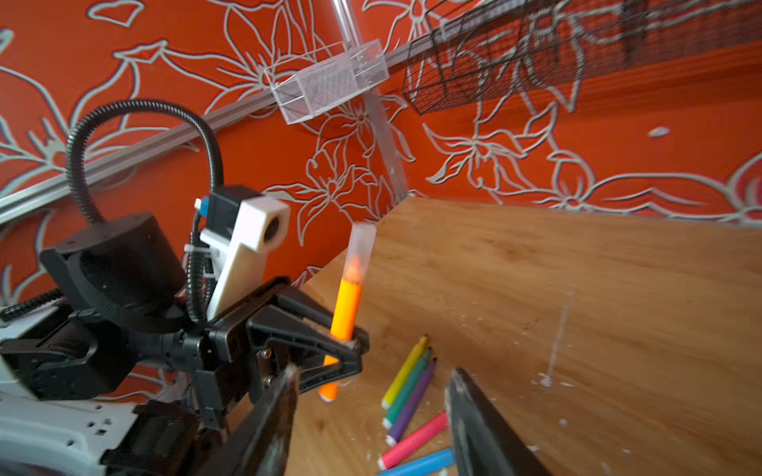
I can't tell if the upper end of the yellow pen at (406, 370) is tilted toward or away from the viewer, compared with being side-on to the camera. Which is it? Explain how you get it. Ends: upper (427, 335); lower (383, 408)
Axis, lower to upper (right, down, forward): x=0.58, y=-0.55, z=0.60
Result: away
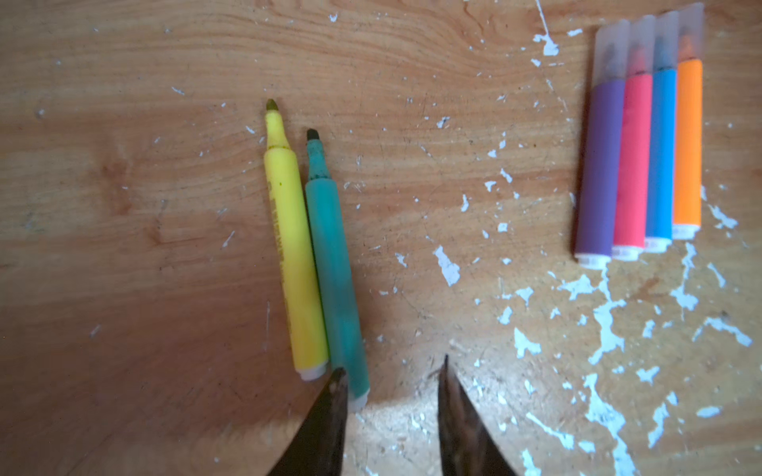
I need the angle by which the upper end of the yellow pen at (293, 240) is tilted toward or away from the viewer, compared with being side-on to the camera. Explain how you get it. Ends: upper (273, 99); lower (313, 379)
Axis, lower to upper (right, down, forward): x=-0.18, y=-0.98, z=0.06
Result: 7 deg away
